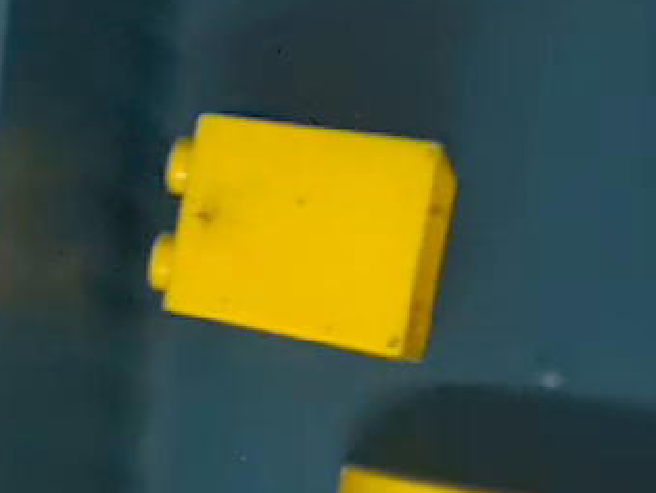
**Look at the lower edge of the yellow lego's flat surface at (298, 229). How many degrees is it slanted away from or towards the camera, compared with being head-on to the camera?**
towards by 5 deg

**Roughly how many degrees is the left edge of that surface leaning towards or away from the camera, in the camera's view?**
away by 11 deg

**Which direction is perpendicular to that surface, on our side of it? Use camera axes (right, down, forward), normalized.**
x=-0.17, y=-0.08, z=-0.98

